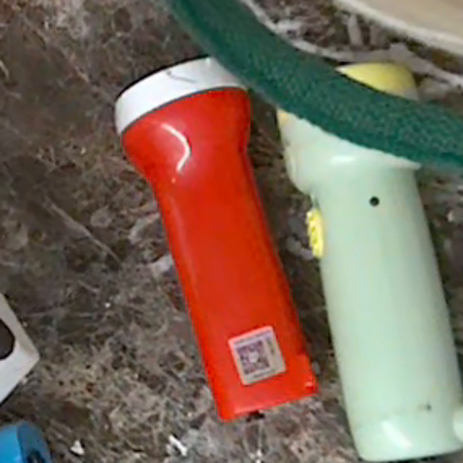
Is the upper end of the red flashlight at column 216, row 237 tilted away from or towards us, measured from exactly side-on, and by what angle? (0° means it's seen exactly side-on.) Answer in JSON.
{"direction": "away", "degrees": 7}
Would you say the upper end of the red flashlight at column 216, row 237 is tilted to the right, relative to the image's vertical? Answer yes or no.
No
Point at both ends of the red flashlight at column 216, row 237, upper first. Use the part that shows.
column 165, row 69 and column 269, row 408
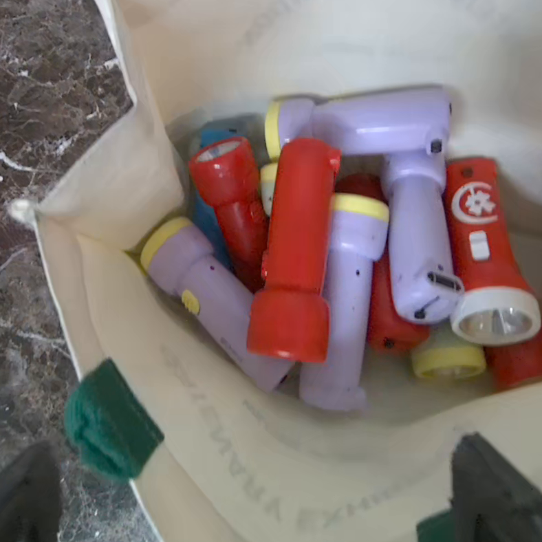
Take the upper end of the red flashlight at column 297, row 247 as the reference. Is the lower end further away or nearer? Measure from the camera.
Nearer
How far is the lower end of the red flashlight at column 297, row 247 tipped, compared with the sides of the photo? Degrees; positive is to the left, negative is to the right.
6
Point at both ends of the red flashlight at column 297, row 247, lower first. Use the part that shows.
column 285, row 359 and column 310, row 138
